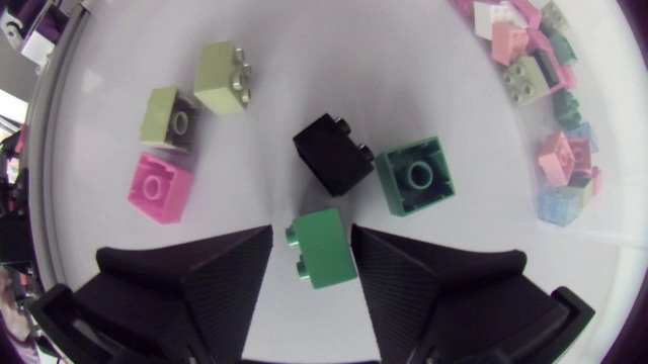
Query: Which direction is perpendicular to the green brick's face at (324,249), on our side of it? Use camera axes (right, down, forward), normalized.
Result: x=-0.02, y=-0.07, z=-1.00
